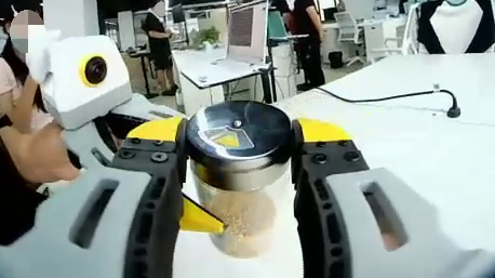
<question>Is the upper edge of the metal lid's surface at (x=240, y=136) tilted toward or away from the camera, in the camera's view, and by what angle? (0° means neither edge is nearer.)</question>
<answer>Away by 45°</answer>
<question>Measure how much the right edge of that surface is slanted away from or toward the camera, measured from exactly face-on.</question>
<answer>Toward by 1°</answer>
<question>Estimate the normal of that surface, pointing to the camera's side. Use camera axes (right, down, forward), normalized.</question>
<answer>[0.01, -0.70, -0.71]</answer>
